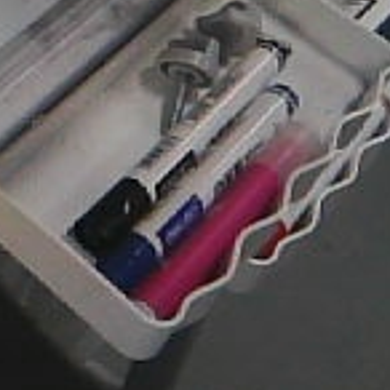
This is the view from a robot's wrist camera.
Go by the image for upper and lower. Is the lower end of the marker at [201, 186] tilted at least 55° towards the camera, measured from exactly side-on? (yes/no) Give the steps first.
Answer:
Ends: lower [113, 284]; upper [289, 89]
Axis, upper to lower (right, down, forward): (-0.51, 0.57, -0.65)
Result: no
